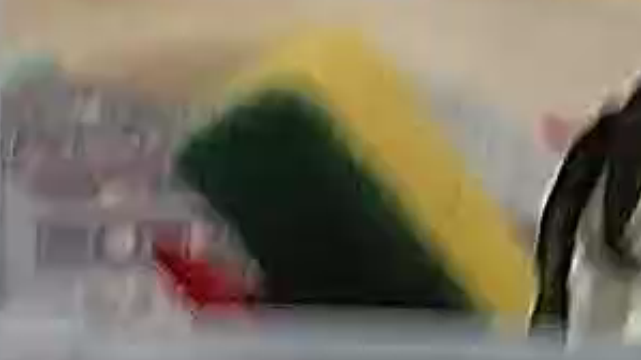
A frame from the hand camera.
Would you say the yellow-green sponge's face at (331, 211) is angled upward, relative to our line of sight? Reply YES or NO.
NO

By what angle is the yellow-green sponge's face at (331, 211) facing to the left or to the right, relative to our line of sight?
8 degrees to the left

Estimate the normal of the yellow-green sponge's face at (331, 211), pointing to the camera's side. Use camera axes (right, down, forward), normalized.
x=-0.14, y=0.23, z=-0.96

